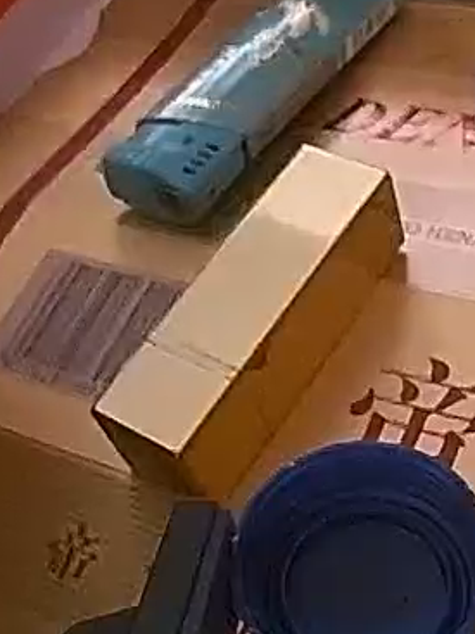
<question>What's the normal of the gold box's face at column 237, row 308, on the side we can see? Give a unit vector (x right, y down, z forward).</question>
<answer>(-0.24, -0.57, -0.79)</answer>
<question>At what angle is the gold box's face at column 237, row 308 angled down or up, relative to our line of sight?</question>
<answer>Up by 36 deg</answer>
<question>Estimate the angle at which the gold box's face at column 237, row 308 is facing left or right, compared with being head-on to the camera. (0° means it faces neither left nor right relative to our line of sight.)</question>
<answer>Left by 17 deg</answer>
